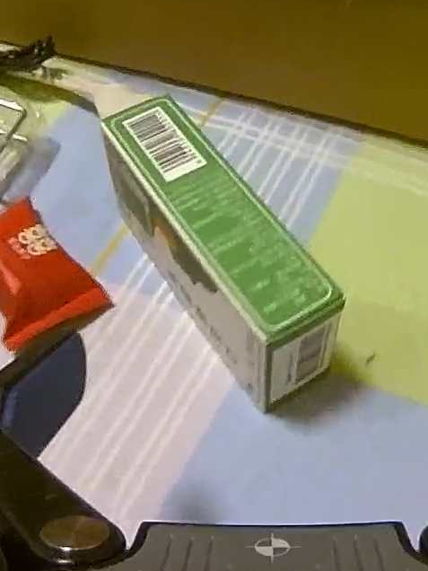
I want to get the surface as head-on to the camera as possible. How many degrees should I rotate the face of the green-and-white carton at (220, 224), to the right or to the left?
turn it to the right by 4 deg
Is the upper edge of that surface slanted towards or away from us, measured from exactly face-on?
away from us
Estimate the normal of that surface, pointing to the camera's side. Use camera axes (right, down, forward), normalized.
[-0.07, -0.52, -0.85]
